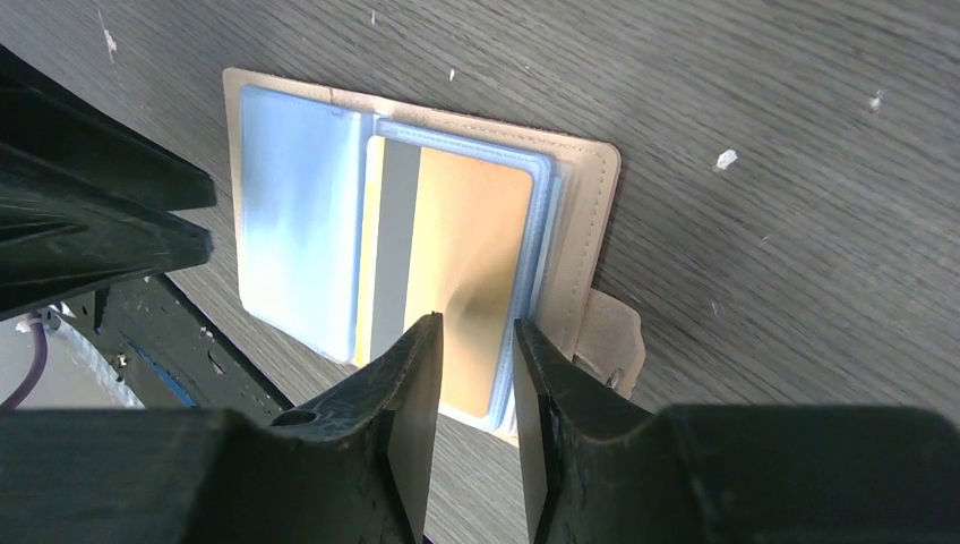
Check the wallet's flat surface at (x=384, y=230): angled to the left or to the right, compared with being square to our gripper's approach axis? Left.
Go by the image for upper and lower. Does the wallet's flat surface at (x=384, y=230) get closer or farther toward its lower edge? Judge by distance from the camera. Farther.
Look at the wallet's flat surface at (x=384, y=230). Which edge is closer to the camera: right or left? Right.
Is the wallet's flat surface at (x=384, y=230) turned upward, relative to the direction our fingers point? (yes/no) Yes.
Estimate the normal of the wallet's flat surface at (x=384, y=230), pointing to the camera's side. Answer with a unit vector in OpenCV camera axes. x=-0.52, y=0.26, z=-0.81
